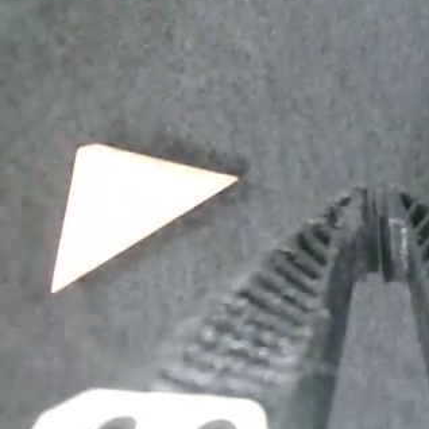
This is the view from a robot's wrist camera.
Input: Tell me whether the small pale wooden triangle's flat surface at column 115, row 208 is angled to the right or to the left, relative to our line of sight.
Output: To the left
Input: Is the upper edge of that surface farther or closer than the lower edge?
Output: Closer
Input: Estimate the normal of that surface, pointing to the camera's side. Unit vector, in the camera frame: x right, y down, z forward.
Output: x=-0.31, y=0.21, z=-0.93
